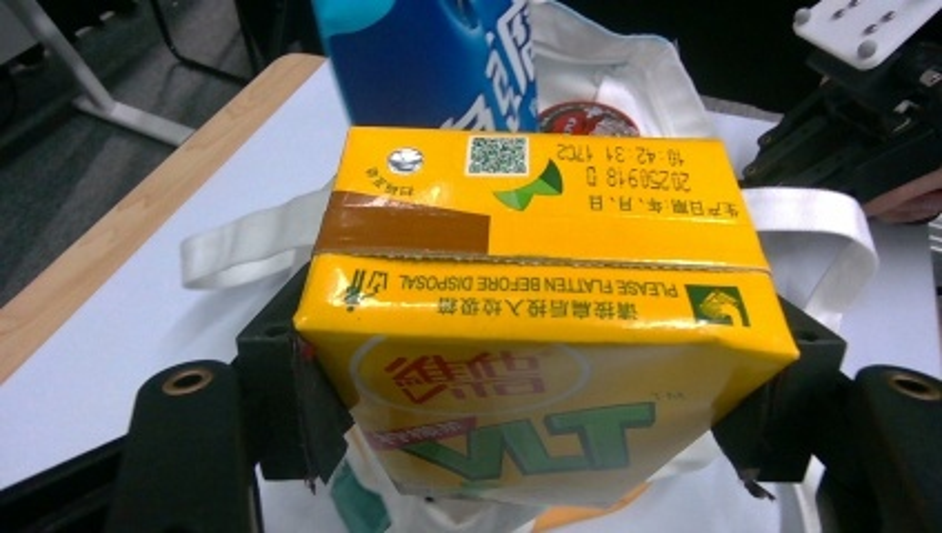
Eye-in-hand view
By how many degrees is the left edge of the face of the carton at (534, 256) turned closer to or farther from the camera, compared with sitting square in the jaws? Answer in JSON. {"direction": "none", "degrees": 0}
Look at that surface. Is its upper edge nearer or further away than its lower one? Further away
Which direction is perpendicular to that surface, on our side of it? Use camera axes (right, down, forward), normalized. [-0.01, -0.53, -0.85]
